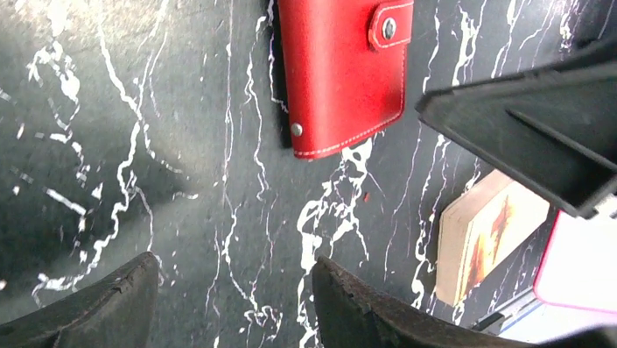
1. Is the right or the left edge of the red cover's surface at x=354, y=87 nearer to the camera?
The left edge
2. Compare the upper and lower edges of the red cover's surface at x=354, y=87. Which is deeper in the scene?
The lower edge
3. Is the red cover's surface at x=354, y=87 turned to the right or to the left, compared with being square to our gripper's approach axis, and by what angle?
To the right by 38°
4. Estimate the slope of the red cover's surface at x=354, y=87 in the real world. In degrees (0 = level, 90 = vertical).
2°
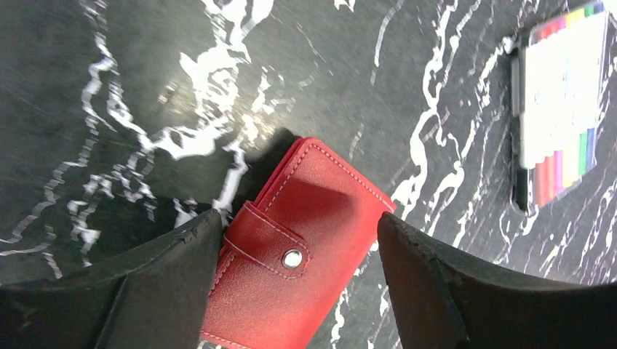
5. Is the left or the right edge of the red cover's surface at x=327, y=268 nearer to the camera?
The left edge
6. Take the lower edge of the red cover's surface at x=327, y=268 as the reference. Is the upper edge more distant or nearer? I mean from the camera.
Nearer
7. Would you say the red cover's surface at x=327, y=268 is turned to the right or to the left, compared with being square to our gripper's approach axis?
To the right
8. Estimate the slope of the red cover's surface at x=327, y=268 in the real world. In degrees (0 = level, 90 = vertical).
6°
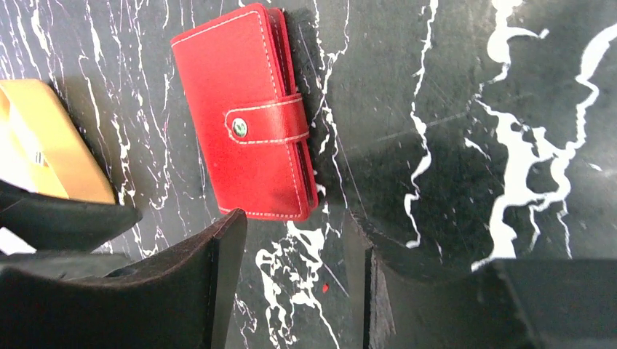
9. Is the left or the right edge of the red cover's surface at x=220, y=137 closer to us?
The right edge
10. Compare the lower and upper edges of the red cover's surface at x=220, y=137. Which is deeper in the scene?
The lower edge
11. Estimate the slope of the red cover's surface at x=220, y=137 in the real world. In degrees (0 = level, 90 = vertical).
4°
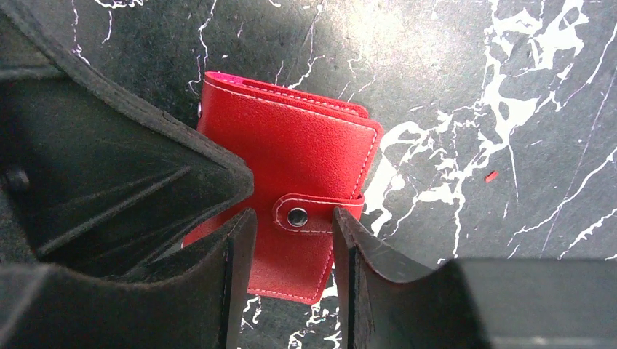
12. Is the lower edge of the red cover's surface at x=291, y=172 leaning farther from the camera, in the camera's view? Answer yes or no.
Yes
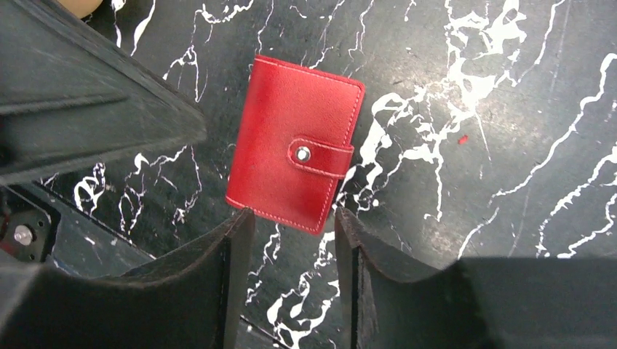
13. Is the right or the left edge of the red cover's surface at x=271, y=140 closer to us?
The right edge
